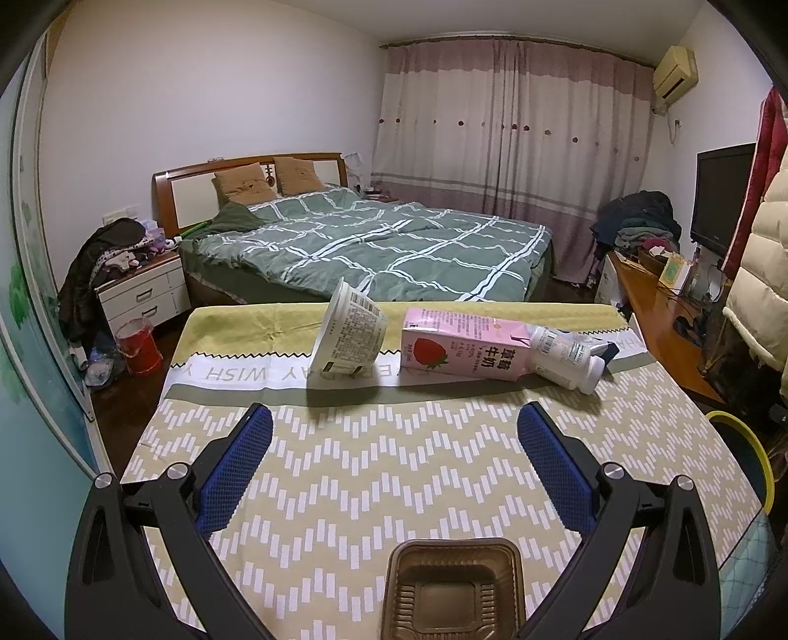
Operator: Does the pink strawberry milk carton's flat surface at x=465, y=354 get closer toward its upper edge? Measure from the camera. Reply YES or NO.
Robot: YES
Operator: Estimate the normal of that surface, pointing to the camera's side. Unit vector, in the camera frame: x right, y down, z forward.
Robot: (-0.19, 0.52, -0.83)
